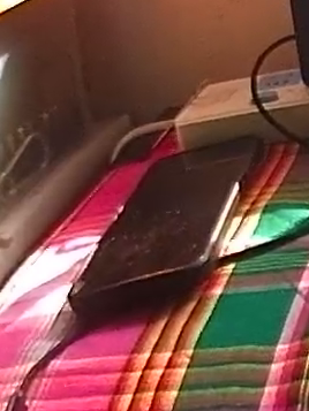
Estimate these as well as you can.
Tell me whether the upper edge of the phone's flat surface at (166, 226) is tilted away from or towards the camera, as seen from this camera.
Away

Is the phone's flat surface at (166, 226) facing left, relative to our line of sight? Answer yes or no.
Yes

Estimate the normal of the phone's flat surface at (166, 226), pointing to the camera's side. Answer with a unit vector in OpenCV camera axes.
[-0.33, -0.88, -0.34]

